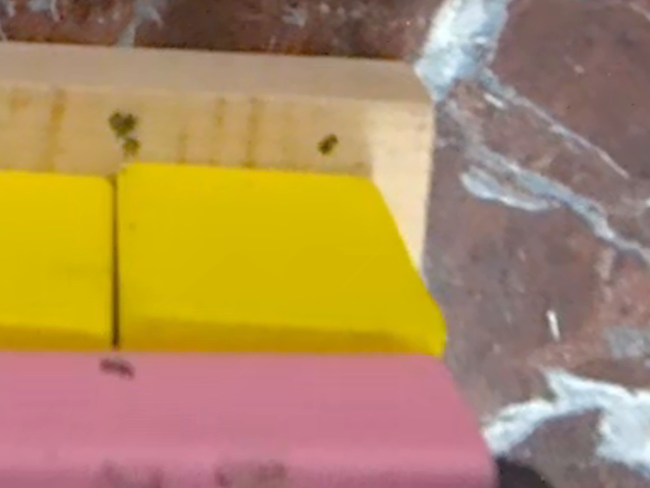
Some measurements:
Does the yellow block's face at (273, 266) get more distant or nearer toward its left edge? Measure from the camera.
Nearer

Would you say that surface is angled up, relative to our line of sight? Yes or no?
Yes

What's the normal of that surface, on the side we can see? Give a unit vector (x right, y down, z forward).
(0.13, -0.82, -0.55)

